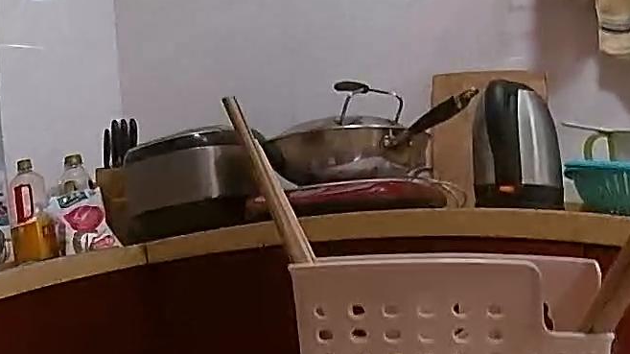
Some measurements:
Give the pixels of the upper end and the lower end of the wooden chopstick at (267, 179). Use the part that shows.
(226, 96) and (306, 264)

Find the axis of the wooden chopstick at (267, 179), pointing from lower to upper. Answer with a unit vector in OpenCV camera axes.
(-0.39, -0.92, 0.08)

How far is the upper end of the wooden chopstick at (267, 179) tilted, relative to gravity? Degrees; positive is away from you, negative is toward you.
2

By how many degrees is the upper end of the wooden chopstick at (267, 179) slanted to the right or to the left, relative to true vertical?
18 degrees to the left

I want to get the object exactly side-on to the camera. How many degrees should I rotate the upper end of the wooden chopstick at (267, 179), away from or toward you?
turn it 6 degrees toward me

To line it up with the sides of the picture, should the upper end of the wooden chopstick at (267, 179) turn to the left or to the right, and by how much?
turn it 25 degrees to the right

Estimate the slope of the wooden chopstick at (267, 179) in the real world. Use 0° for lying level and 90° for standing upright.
72 degrees

